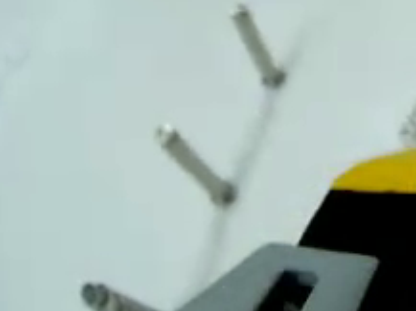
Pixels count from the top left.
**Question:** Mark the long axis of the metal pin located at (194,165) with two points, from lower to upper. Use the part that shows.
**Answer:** (231,201) and (159,127)

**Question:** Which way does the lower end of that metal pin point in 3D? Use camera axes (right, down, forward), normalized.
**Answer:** x=0.48, y=0.51, z=0.71

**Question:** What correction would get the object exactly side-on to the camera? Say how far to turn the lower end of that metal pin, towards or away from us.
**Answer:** Turn it towards us by 46 degrees

